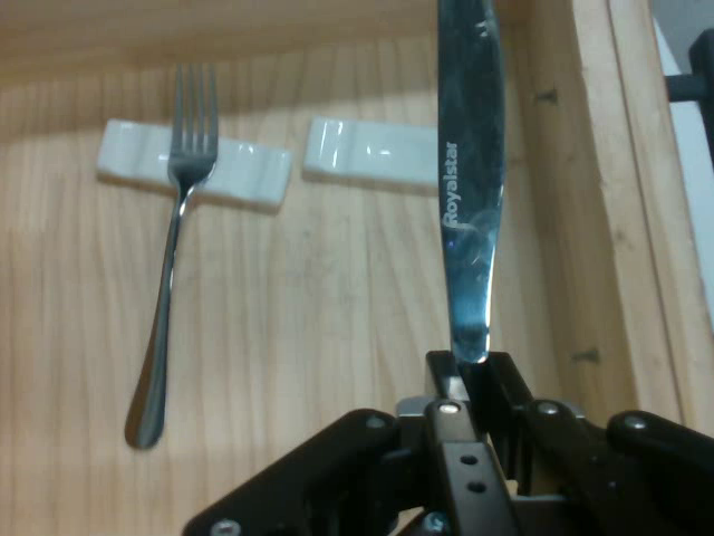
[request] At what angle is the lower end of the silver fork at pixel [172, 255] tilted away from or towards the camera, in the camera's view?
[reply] Towards by 5°
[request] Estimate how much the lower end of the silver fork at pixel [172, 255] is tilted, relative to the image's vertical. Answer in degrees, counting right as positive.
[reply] -10
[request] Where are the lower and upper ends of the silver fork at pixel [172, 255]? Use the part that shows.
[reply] [137, 448] and [205, 65]
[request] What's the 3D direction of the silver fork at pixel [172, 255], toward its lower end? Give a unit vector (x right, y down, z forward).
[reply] (-0.14, 0.98, -0.11)
